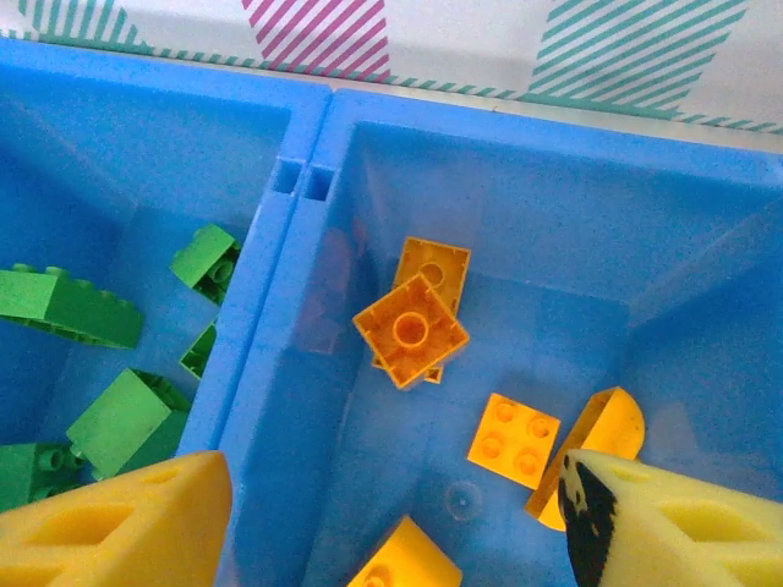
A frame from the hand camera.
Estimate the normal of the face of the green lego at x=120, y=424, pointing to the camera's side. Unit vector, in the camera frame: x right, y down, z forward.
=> [-0.04, -0.30, -0.95]
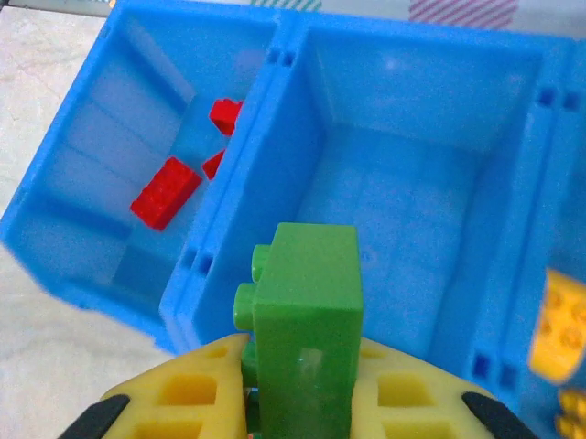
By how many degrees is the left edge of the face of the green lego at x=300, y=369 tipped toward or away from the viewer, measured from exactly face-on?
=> away by 7 deg
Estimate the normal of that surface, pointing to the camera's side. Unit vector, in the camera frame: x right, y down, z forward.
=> [-0.10, 0.39, -0.92]
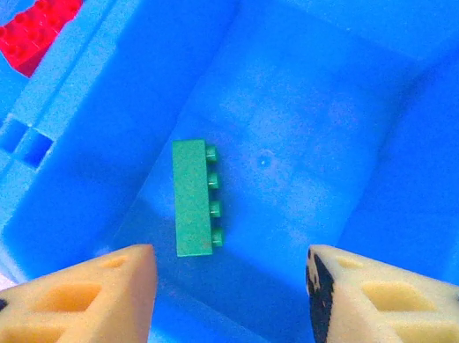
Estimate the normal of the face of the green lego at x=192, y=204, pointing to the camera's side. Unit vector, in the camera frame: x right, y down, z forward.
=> [-0.01, -0.09, -1.00]
